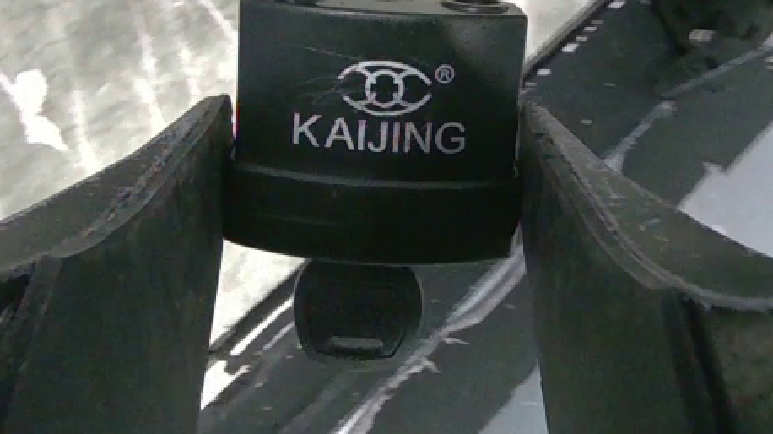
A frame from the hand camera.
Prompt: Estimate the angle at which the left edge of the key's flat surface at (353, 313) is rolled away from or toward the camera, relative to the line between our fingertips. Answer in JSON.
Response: {"direction": "toward", "degrees": 1}

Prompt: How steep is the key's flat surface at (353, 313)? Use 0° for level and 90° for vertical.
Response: 23 degrees

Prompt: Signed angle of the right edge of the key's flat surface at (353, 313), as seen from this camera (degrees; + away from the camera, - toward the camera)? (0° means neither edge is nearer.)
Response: -4

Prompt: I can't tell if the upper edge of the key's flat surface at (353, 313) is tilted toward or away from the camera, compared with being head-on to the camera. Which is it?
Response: toward

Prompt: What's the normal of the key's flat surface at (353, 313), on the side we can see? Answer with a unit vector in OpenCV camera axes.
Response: [-0.02, 0.31, -0.95]

